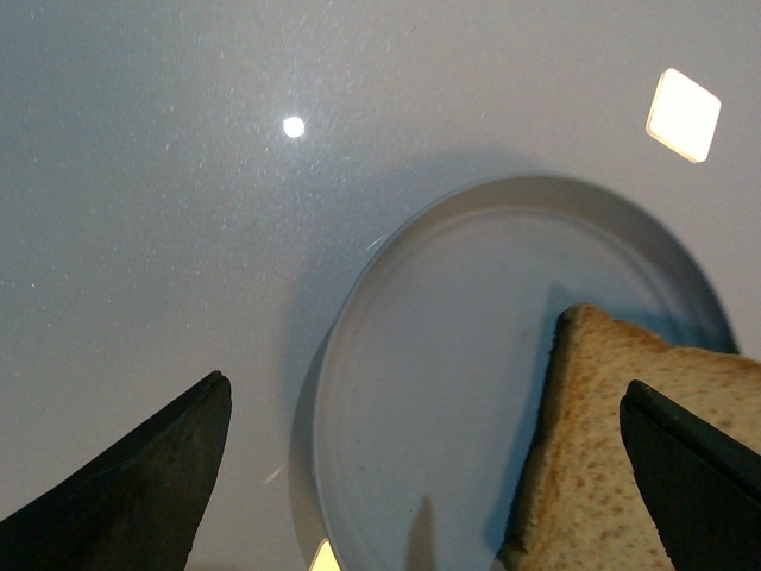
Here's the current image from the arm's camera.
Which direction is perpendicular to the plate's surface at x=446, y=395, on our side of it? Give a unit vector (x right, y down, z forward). (0.30, -0.11, -0.95)
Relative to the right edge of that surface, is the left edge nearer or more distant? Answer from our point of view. nearer
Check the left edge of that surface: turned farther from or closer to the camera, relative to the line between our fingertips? closer to the camera
